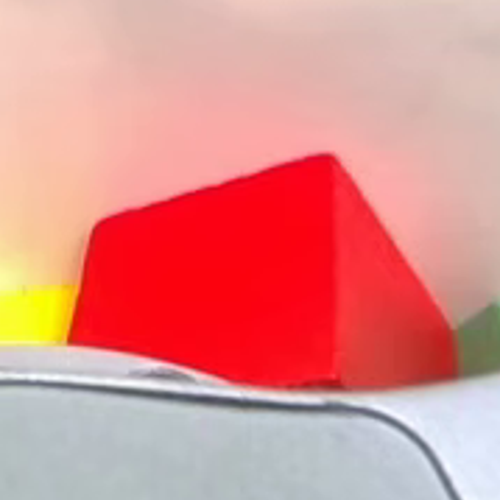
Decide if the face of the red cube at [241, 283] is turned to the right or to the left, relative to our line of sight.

Left

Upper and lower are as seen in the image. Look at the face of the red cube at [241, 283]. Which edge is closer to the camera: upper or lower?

Lower

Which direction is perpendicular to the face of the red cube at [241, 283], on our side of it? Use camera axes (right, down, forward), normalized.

(-0.43, -0.62, -0.65)

